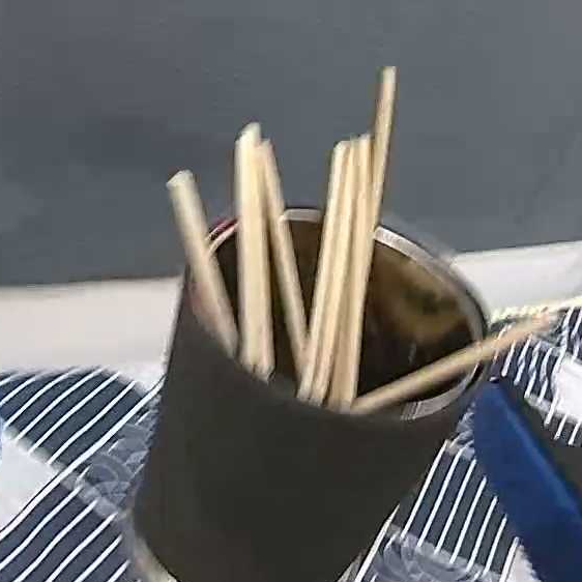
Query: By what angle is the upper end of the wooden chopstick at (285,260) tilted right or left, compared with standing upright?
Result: Left by 30 degrees.
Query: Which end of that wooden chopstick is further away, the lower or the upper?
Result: Lower.
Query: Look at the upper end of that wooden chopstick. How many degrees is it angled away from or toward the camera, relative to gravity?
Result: Away by 24 degrees.
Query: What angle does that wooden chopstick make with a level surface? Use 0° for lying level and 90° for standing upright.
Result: 54 degrees.
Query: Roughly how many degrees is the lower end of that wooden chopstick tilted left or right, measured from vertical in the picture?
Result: Right by 10 degrees.
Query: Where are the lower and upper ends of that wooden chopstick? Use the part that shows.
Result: (305,381) and (264,139)
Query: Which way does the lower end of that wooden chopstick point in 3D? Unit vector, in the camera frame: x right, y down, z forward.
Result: x=0.16, y=0.96, z=0.24
